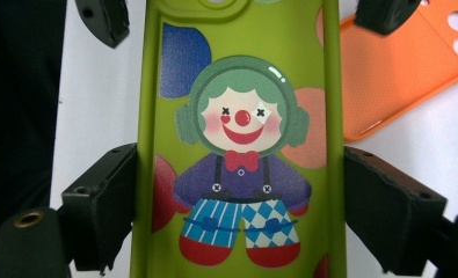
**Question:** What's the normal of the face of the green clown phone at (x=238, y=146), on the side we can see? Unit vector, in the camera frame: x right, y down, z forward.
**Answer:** x=0.07, y=-0.13, z=-0.99

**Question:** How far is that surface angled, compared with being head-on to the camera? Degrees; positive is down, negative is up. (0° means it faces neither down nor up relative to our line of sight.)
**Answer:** -6

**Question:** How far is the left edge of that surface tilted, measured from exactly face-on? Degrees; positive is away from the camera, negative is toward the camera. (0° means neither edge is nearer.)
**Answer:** -6

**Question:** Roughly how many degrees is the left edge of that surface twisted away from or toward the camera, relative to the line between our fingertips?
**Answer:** 0°

